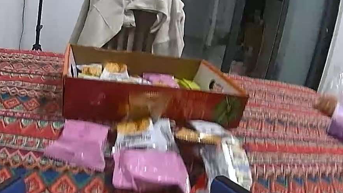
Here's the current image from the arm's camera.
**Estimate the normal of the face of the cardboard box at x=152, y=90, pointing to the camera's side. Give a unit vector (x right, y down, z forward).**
[0.29, 0.42, -0.86]

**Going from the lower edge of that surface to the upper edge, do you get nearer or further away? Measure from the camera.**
nearer

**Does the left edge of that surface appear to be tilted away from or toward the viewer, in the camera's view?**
toward

